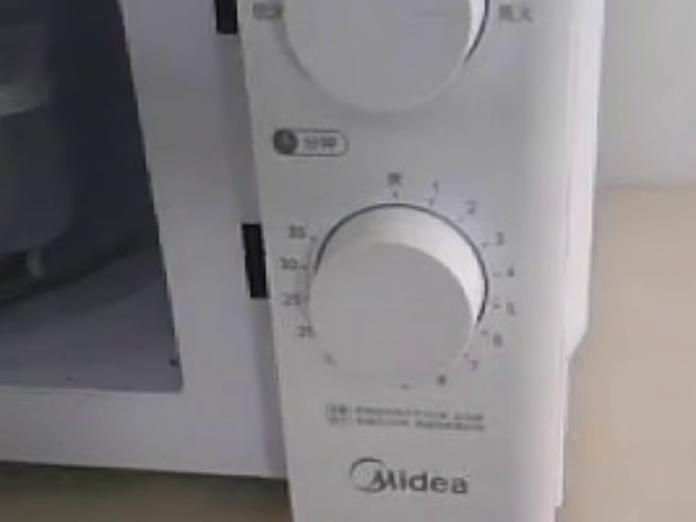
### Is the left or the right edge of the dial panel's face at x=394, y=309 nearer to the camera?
Right

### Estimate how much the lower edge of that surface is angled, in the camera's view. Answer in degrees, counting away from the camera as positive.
30

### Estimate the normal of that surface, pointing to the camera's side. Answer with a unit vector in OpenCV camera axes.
(-0.29, 0.45, -0.84)

